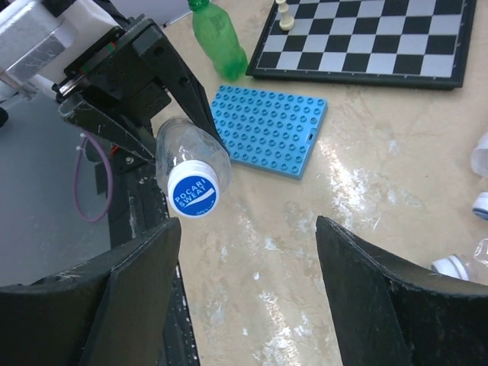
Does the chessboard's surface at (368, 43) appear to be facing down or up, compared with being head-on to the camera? up
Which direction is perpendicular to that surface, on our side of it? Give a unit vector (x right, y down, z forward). [-0.34, -0.36, -0.87]
